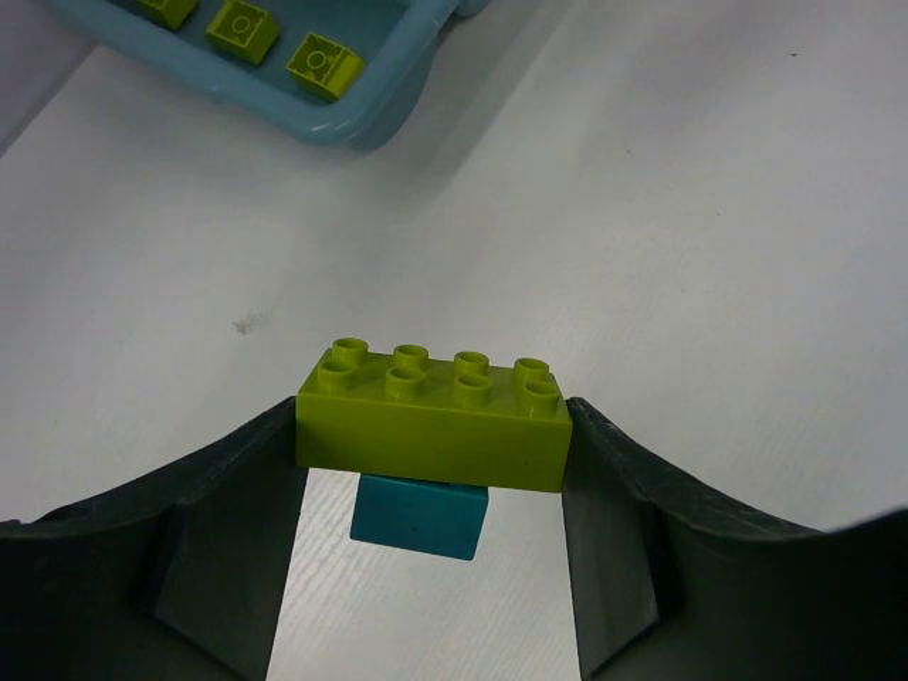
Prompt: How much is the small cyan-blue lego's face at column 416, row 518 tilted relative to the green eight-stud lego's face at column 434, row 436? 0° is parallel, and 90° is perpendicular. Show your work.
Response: Normal (right, down, forward): x=-0.01, y=0.34, z=-0.94
Other normal: x=-0.01, y=0.32, z=-0.95
Result: 1 degree

